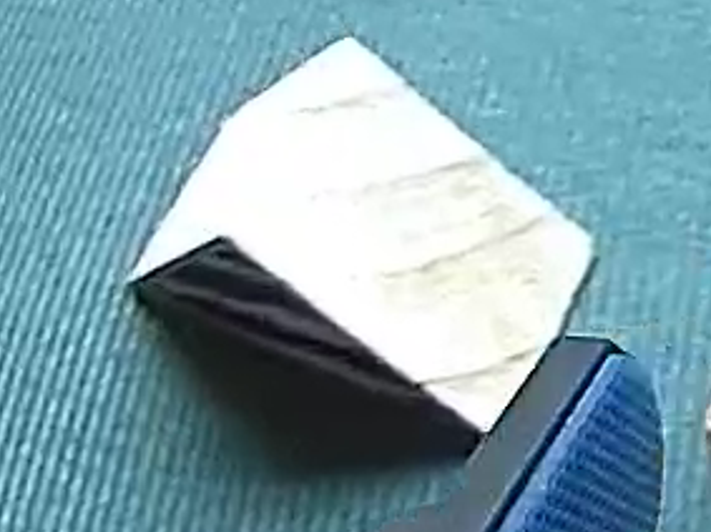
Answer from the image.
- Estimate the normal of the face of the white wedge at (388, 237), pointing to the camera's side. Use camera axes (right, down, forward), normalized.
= (0.40, -0.16, -0.90)
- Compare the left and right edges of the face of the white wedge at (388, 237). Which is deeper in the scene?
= Right
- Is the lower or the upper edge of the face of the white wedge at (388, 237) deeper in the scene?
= Upper
